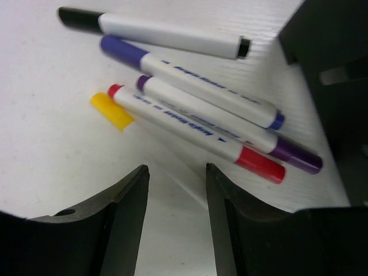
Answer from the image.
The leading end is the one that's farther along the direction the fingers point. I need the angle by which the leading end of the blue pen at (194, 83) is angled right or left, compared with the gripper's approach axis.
67° left.
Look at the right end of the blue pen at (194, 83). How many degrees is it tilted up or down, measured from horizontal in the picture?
24° down.
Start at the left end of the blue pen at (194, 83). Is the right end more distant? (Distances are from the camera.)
No.
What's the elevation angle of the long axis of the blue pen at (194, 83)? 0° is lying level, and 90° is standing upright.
0°.
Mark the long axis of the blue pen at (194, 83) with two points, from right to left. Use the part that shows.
(282, 123) and (100, 42)
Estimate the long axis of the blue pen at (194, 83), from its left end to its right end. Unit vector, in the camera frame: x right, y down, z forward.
[0.90, 0.43, -0.09]
